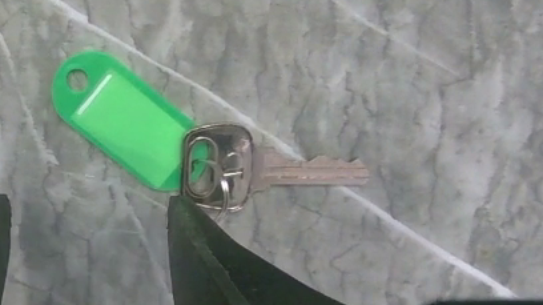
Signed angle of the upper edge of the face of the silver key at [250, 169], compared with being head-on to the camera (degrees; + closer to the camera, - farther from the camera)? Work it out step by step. Normal (right, down, forward): x=0.27, y=0.23, z=-0.93
Result: 15
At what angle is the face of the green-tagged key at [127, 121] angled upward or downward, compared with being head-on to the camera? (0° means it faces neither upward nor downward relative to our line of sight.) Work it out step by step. Normal (right, down, forward): x=0.26, y=0.19, z=-0.95
Result: 8 deg downward
